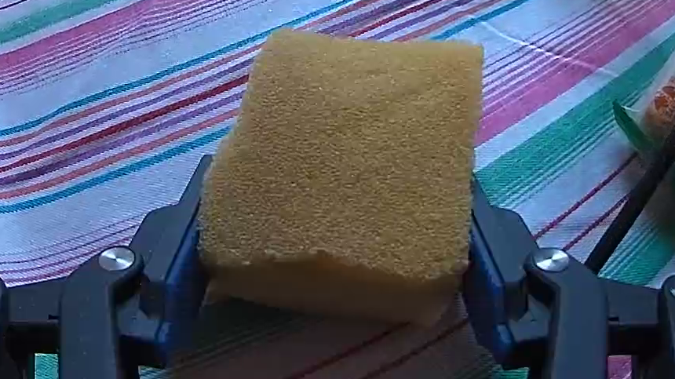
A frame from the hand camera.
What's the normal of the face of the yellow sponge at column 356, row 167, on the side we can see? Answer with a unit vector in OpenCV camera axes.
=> x=-0.01, y=-0.40, z=-0.91
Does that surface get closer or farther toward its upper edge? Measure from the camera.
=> Farther
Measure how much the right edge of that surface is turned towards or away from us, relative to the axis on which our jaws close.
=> 2° towards
